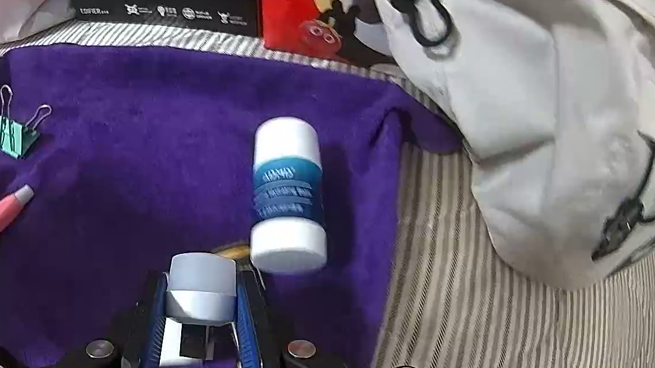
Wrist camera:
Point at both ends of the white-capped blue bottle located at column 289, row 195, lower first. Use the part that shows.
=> column 289, row 273 and column 285, row 117
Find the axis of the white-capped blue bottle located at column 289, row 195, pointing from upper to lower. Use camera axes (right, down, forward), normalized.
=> x=0.08, y=0.86, z=-0.51
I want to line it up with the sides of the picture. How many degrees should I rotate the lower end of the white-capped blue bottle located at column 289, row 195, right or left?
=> Turn it left by 1 deg
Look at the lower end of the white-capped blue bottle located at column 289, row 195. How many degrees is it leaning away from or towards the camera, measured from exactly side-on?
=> Towards the camera by 31 deg
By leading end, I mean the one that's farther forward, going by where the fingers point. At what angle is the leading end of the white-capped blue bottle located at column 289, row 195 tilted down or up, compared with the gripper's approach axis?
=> Up by 46 deg
